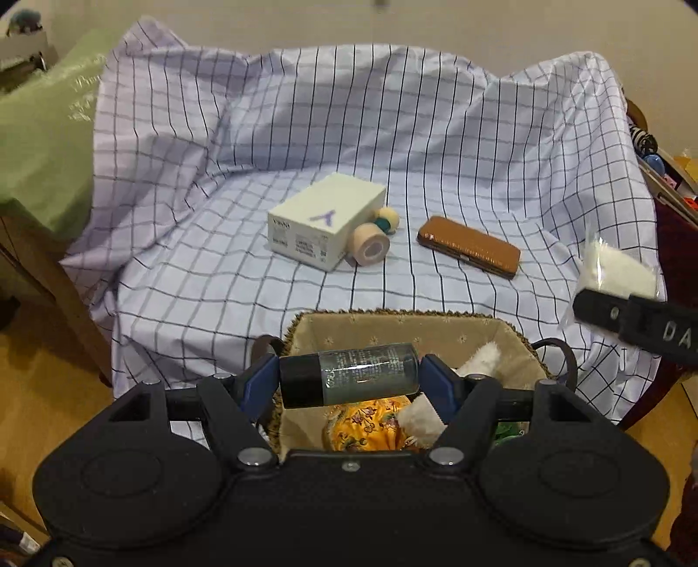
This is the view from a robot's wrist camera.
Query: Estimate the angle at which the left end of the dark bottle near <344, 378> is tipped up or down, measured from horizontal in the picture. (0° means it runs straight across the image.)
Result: 7° down.
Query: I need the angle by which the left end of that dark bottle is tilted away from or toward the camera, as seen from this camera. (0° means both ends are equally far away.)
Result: 5° toward the camera.
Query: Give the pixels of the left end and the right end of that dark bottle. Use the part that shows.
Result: <268, 386> and <419, 367>
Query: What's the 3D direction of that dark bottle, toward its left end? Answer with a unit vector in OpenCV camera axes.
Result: [-0.99, 0.10, -0.13]
